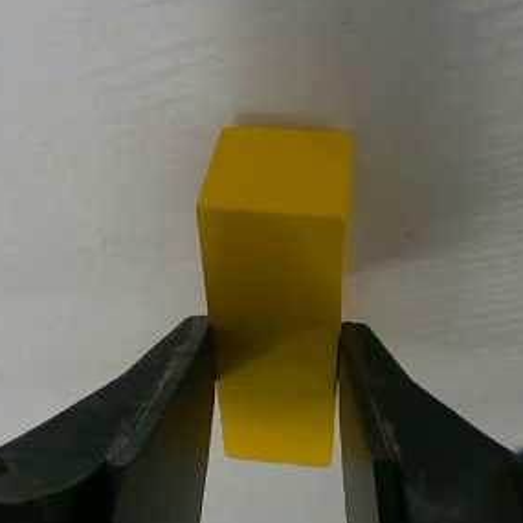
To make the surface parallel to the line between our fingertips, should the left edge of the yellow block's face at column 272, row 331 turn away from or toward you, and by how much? Turn it 7 degrees toward me.
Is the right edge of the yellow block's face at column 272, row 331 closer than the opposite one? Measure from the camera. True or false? True.
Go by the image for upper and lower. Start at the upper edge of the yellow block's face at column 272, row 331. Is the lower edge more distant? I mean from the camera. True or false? True.
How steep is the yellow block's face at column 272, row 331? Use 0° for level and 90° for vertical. 3 degrees.
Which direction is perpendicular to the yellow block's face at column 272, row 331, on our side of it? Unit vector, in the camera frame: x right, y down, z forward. [-0.17, 0.66, -0.73]
